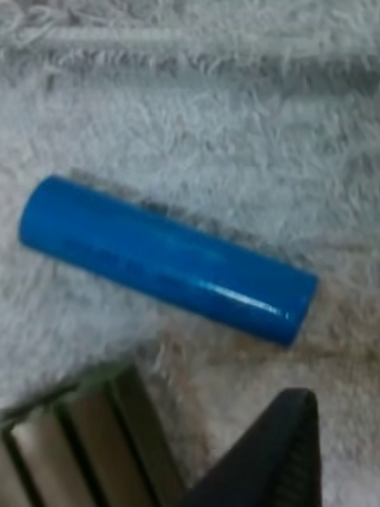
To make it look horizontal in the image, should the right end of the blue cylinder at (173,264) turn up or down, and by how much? Turn it 22 degrees up
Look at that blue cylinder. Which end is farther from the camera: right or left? Left
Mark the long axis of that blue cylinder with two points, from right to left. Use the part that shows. (304,318) and (27,203)
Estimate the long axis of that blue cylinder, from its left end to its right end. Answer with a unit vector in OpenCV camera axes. x=0.89, y=0.39, z=-0.24
